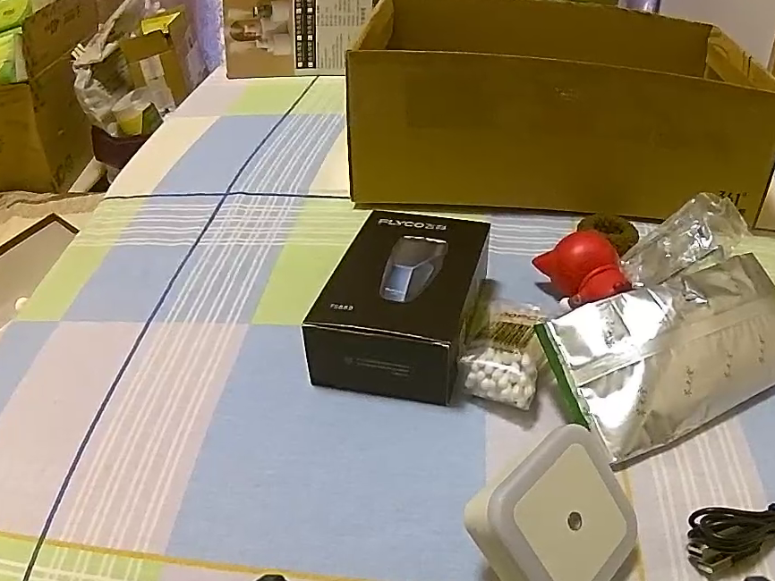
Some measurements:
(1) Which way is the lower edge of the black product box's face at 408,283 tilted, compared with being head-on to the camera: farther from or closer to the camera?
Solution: Closer.
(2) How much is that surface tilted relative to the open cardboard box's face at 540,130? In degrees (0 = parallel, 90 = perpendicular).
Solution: 87°.
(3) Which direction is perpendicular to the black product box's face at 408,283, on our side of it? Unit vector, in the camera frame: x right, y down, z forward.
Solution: (-0.03, -0.82, -0.57)
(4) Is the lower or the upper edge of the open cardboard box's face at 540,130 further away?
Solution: Lower.
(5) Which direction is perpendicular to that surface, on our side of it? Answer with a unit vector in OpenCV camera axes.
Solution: (-0.09, 0.61, -0.78)
